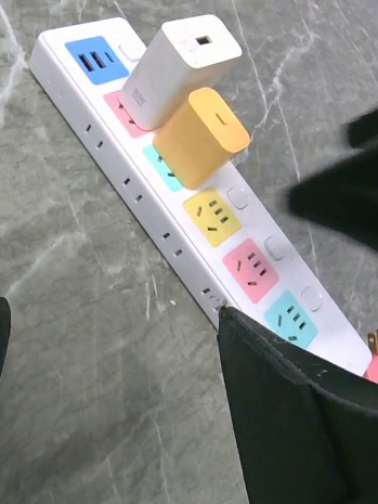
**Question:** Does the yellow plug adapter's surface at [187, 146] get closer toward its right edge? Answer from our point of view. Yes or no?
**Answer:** yes

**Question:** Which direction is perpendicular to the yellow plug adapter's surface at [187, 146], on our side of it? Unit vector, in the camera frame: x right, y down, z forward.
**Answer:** [-0.58, 0.45, -0.68]

